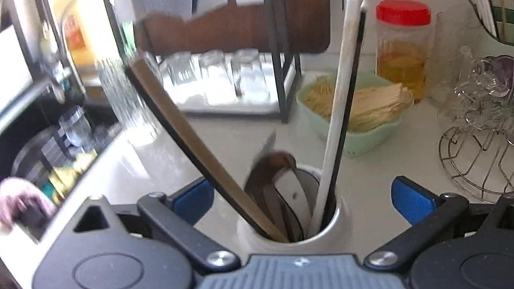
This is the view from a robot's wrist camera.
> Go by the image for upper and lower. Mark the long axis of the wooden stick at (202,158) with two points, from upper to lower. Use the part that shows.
(132,62) and (283,246)
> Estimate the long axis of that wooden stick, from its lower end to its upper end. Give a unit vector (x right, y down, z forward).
[-0.50, -0.71, -0.49]
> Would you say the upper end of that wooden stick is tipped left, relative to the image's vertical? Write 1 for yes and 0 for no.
1
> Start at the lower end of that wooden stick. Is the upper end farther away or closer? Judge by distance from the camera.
Closer
